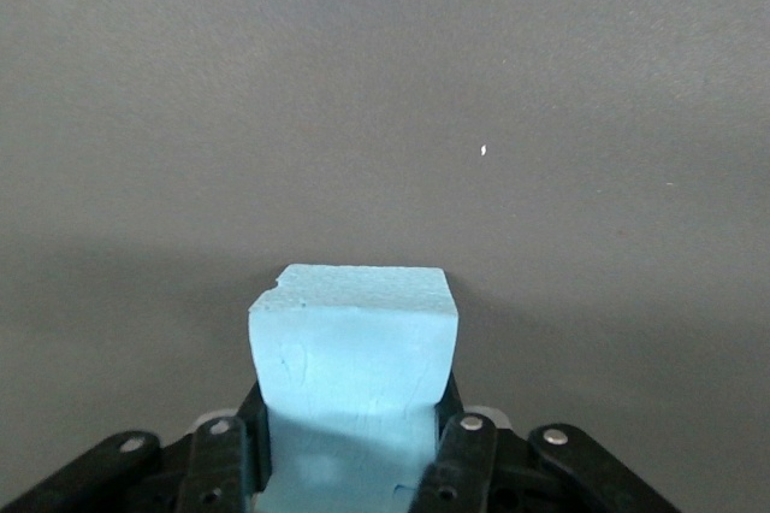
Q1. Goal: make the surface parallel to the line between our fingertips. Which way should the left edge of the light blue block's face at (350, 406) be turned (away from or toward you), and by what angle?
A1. Turn it 1 degree away from me.

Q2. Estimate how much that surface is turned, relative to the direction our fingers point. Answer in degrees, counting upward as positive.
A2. -2

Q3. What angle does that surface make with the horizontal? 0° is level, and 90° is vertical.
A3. 2 degrees.

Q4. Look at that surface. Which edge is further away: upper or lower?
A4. The lower edge.

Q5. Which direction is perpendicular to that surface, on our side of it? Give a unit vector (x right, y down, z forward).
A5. (0.00, 0.19, -0.98)

